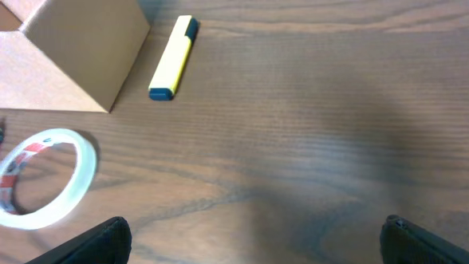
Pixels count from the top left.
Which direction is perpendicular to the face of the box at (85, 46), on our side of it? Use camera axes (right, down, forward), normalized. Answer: x=0.96, y=0.17, z=-0.23
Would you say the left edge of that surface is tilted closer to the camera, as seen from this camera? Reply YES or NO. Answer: YES
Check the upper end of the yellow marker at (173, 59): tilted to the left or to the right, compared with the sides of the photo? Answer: to the right
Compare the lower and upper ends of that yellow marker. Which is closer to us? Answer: the lower end
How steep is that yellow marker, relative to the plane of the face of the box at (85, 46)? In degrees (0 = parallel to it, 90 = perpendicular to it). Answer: 5 degrees
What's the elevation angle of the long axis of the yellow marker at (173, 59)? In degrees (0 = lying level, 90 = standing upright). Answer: 0 degrees
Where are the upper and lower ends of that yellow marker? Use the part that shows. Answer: (190, 15) and (158, 101)
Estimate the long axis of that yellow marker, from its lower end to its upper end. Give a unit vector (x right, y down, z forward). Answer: x=0.17, y=-0.87, z=0.47
